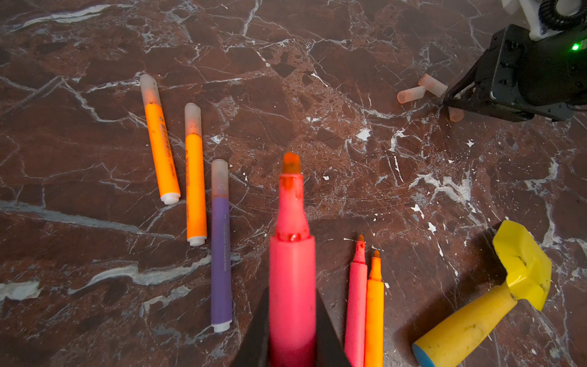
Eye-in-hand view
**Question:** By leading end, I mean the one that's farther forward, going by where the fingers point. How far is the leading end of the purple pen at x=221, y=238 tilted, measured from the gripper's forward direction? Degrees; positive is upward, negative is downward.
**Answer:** 43

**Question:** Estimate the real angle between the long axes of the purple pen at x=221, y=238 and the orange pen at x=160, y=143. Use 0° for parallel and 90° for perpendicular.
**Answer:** 15 deg.

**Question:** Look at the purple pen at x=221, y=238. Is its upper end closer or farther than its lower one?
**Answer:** Farther.

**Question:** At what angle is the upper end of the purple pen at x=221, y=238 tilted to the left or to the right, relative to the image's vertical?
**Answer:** 0 deg.

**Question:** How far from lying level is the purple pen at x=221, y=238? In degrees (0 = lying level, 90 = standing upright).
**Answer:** 0 deg.

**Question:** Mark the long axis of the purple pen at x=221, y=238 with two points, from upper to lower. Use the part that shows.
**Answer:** x=220, y=159 and x=221, y=332

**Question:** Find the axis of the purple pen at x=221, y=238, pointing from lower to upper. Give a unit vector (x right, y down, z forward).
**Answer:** (-0.13, -0.93, 0.35)

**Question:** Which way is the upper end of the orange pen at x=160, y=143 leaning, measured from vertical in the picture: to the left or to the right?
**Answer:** Left.

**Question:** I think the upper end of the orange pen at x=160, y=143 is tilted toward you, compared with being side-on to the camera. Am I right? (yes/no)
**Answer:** No.

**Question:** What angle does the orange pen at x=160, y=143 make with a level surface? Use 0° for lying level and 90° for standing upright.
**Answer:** 0 deg.

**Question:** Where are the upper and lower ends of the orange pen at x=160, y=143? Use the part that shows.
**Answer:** x=146, y=74 and x=172, y=203

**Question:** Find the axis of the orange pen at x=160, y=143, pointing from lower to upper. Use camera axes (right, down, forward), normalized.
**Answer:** (-0.37, -0.89, 0.28)

